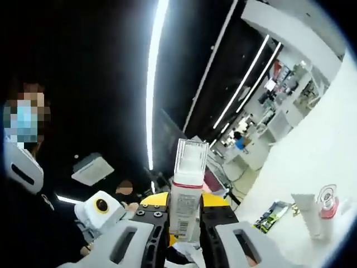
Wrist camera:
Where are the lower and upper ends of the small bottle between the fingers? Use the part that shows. (179,239) and (192,140)
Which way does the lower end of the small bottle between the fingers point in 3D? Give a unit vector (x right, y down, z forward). [-0.11, 0.99, -0.05]
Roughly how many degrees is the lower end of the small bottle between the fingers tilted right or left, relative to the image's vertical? 8 deg left
